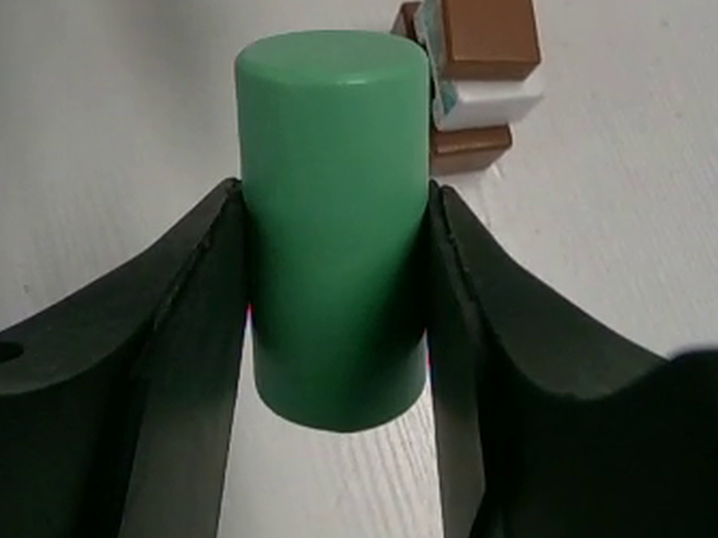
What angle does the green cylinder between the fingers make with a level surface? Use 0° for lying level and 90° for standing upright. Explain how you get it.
Ends: upper x=327, y=30; lower x=343, y=430
Axis, lower to upper (right, down, forward): x=-0.03, y=-0.87, z=-0.50
Up: x=0.15, y=-0.17, z=-0.97
Result: 39°.
